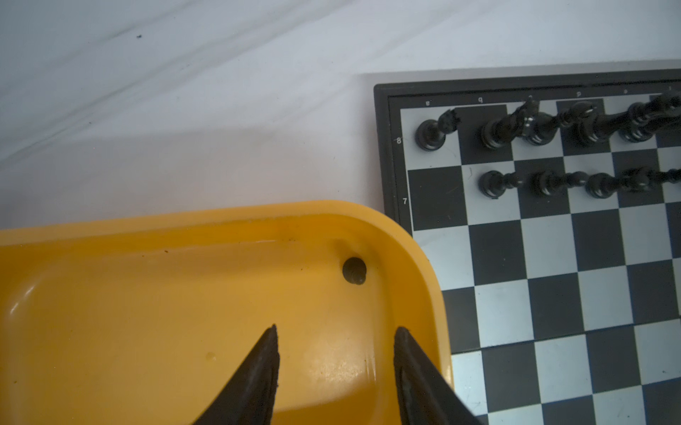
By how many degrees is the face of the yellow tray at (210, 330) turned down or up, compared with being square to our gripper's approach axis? up by 29°
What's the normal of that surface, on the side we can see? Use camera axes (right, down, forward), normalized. [0.09, -0.02, -1.00]
